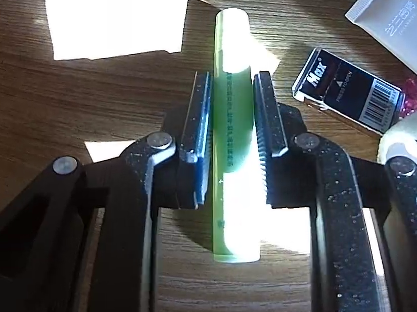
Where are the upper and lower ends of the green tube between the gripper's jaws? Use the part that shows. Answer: (231, 8) and (238, 262)
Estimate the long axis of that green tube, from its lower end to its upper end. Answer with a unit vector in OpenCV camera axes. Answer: (0.01, -0.98, 0.19)
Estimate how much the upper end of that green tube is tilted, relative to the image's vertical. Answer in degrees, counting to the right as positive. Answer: -2
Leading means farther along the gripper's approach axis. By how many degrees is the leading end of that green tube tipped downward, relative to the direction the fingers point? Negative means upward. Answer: -36
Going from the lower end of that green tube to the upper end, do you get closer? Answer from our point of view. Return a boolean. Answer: false
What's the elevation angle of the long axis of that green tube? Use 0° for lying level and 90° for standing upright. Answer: 2 degrees
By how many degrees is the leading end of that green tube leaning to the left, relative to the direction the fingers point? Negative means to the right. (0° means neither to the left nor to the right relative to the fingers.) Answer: 1
